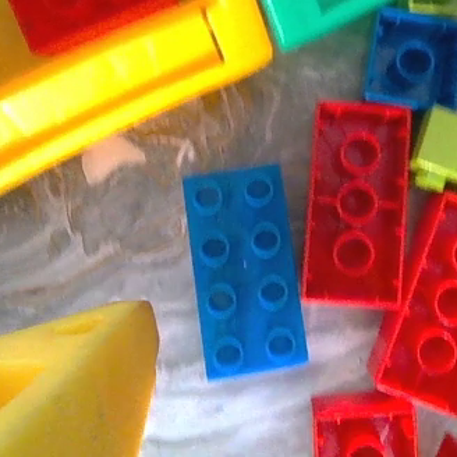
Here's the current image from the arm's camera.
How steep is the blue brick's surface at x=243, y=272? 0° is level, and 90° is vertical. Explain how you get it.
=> Normal (right, down, forward): (-0.10, 0.03, -0.99)
Up: (-0.09, 0.05, -1.00)
Result: 1 degree
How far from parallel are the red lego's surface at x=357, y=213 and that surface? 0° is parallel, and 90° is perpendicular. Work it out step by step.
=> Normal (right, down, forward): (-0.15, -0.04, -0.99)
Other normal: (-0.10, 0.03, -0.99)
Result: 5 degrees
